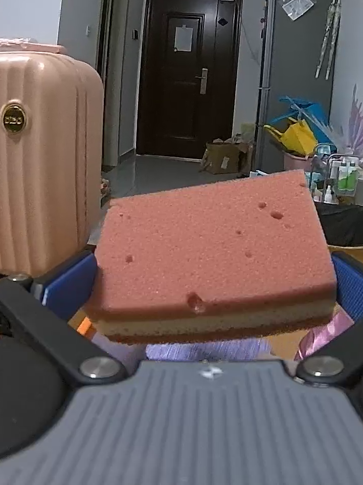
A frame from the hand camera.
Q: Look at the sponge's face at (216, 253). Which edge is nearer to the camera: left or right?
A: The right edge
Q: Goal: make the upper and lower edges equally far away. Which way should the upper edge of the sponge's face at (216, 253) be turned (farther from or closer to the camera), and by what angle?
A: Turn it closer to the camera by 41°
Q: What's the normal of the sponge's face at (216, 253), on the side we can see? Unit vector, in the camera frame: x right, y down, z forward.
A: x=-0.19, y=-0.68, z=-0.71
